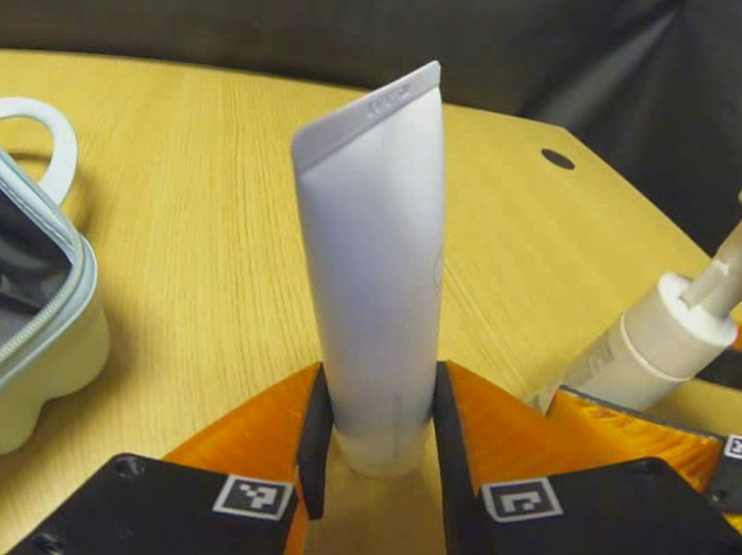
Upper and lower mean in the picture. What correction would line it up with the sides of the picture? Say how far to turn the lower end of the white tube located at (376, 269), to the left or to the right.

Turn it to the left by 2 deg.

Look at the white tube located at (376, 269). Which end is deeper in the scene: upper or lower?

The lower end.

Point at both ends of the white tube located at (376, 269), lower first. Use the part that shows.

(385, 476) and (370, 61)

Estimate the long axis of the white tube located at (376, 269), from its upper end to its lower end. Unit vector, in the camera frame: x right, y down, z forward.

(0.03, 0.82, 0.57)

